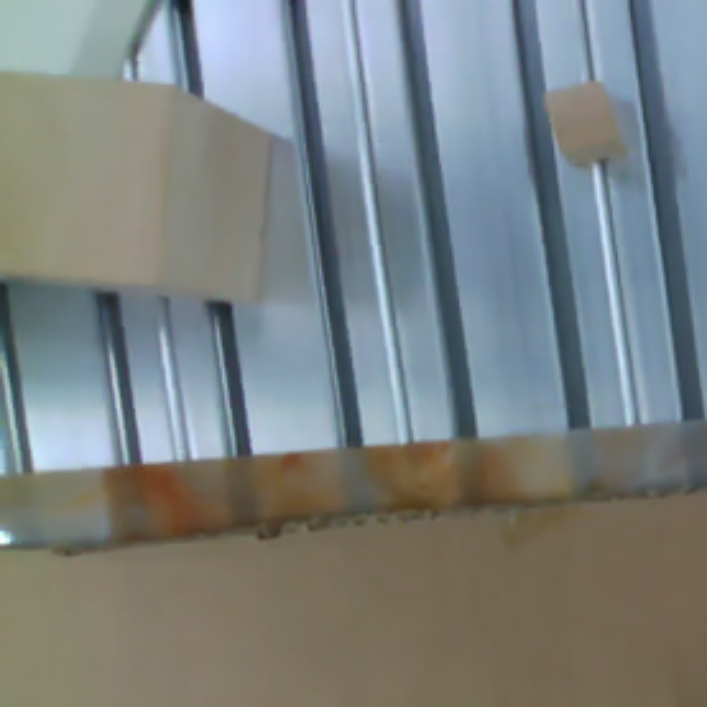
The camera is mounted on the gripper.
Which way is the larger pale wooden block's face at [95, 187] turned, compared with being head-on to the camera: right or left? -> left
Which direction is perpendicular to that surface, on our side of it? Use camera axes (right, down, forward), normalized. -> x=-0.34, y=-0.05, z=-0.94
